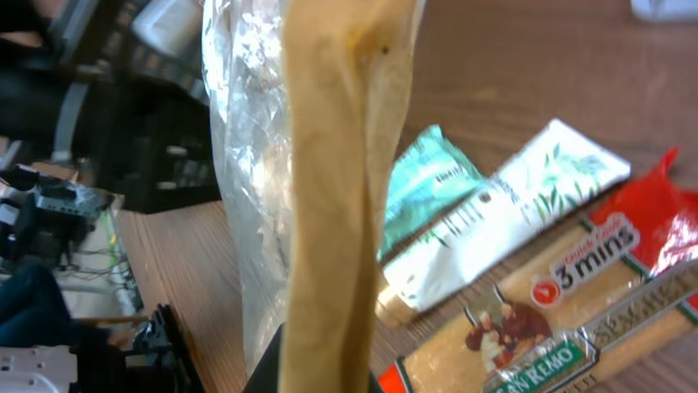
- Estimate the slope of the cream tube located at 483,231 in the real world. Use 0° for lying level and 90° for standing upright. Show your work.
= Ends: right 601,139; left 383,309
Axis, left to right (right, down, forward): (0.73, -0.66, -0.17)
Up: (-0.59, -0.30, -0.75)
Result: 6 degrees.
